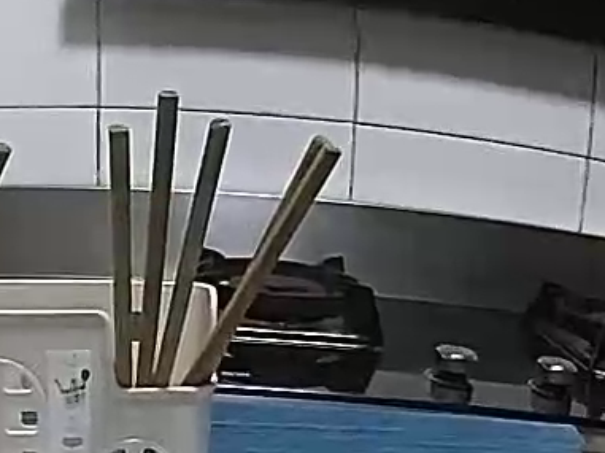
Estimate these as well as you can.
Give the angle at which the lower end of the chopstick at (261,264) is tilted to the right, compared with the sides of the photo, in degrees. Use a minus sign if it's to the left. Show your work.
Ends: lower (193,388); upper (329,141)
Result: -29
